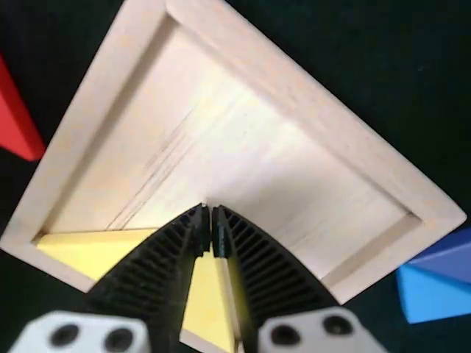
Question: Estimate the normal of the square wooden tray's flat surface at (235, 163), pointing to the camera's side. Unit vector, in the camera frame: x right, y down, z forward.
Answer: x=-0.02, y=0.49, z=-0.87

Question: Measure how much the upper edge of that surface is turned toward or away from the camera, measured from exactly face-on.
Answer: Toward by 27 degrees.

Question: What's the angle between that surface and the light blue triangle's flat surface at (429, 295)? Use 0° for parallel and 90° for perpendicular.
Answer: 5 degrees.

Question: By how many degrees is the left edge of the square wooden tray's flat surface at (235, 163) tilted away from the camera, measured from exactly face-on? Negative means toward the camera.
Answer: 2

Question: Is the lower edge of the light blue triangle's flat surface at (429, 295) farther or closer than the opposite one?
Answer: Farther.

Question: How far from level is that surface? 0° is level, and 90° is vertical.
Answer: 4 degrees.

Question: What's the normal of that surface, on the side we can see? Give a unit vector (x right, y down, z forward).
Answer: x=-0.03, y=0.42, z=-0.91

